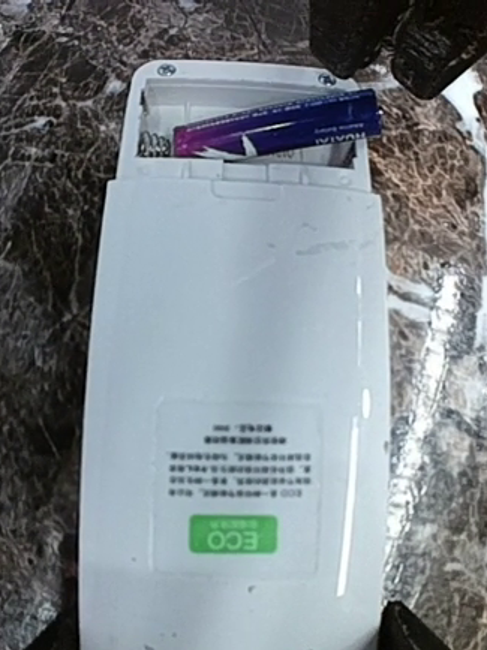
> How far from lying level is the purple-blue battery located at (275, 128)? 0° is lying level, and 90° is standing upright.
14°.
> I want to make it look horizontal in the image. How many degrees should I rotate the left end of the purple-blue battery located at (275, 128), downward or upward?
Turn it up by 10°.
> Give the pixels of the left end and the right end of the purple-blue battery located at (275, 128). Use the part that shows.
(172, 148) and (380, 113)
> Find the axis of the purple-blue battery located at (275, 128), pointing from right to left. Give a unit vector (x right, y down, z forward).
(-0.98, 0.15, 0.15)
